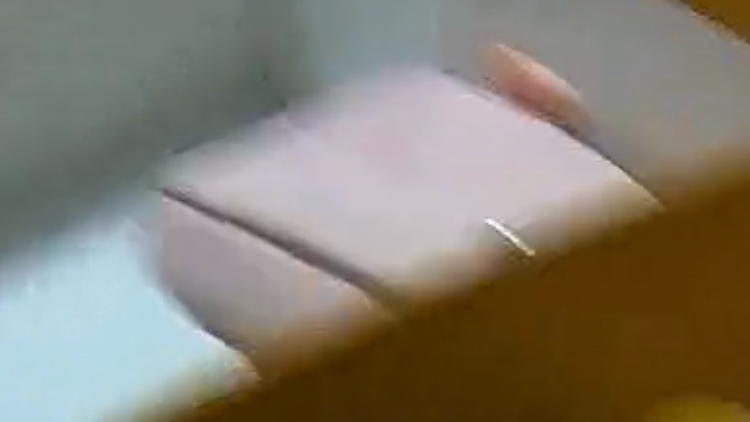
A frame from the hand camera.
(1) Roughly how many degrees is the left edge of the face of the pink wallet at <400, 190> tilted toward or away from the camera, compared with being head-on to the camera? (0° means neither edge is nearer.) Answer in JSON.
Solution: {"direction": "toward", "degrees": 6}
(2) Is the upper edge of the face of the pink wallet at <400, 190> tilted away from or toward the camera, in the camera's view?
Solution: Away
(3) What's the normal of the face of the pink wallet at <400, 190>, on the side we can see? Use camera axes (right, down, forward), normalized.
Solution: x=0.04, y=-0.85, z=-0.53
